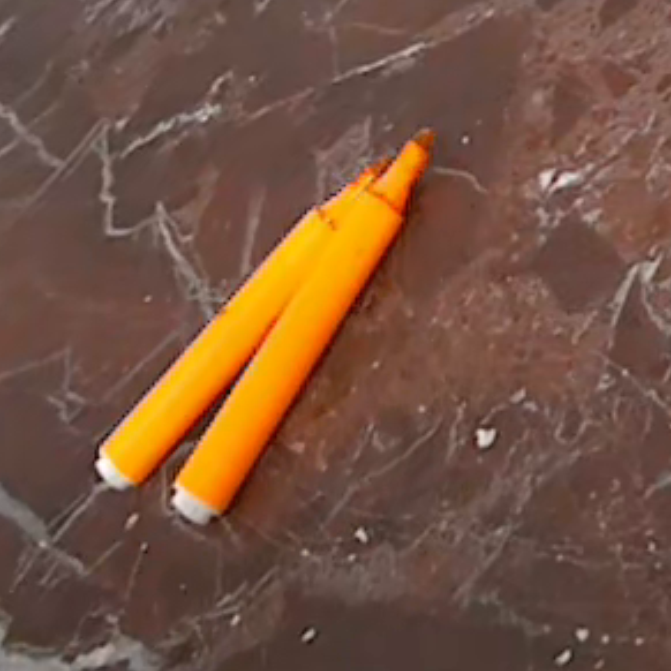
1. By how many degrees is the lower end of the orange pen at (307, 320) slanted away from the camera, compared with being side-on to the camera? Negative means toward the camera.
-5
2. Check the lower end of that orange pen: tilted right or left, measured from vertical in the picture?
left
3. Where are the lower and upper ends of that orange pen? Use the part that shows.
(187, 521) and (420, 131)
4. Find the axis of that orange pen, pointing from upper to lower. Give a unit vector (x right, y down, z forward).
x=-0.53, y=0.85, z=-0.08
